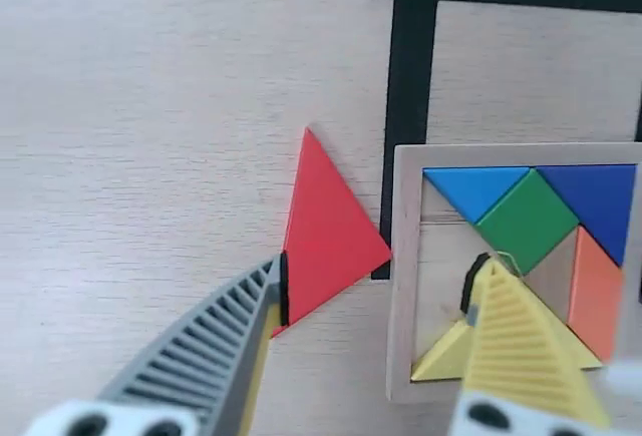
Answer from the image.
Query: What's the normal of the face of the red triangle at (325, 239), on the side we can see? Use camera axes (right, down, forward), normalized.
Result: [0.09, 0.23, -0.97]
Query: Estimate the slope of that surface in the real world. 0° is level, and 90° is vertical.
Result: 0 degrees
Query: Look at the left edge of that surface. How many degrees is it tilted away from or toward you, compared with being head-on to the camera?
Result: Toward by 6 degrees
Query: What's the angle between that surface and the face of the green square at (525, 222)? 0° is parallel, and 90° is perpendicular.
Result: 1 degree
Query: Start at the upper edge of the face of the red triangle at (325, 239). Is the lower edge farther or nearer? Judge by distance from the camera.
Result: Farther
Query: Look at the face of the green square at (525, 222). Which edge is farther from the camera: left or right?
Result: Right
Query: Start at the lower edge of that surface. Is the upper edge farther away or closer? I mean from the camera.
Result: Closer
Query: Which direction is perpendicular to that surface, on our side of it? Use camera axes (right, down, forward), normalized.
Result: [0.10, 0.23, -0.97]
